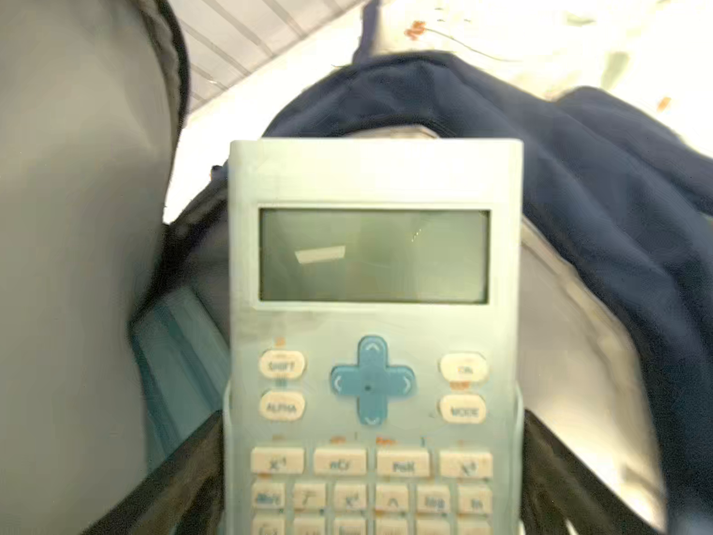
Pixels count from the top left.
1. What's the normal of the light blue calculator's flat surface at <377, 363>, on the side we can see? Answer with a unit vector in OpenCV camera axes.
(-0.08, 0.08, -0.99)
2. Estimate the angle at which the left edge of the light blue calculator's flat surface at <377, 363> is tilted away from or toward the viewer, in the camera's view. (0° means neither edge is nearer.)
1° away from the viewer.
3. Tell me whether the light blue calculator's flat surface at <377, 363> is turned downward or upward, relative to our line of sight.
Downward.
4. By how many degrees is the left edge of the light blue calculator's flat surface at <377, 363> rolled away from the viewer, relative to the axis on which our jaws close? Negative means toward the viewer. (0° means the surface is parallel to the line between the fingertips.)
2
